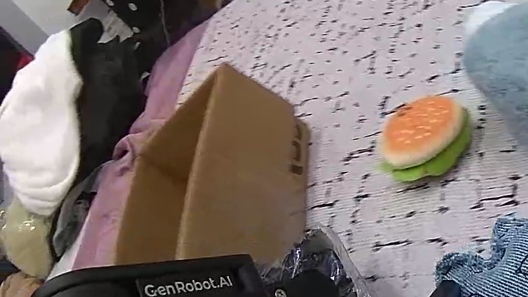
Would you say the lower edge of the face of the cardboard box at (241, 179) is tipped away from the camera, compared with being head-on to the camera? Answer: nope
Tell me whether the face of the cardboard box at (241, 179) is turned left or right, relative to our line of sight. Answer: right
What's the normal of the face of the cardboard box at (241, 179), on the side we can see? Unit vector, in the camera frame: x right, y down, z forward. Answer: x=0.59, y=-0.44, z=-0.67
